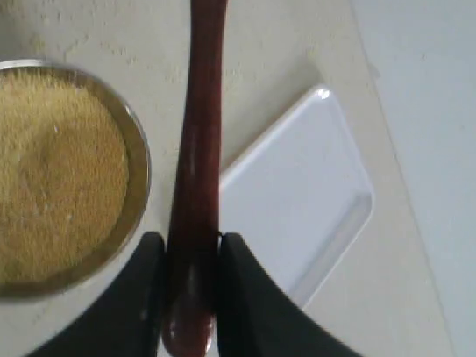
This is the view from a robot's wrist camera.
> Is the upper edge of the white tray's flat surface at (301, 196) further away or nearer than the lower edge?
nearer
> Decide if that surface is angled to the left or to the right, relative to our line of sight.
right
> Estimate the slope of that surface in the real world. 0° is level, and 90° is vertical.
1 degree
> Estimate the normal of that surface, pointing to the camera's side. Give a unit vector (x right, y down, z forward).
x=0.68, y=0.09, z=-0.73
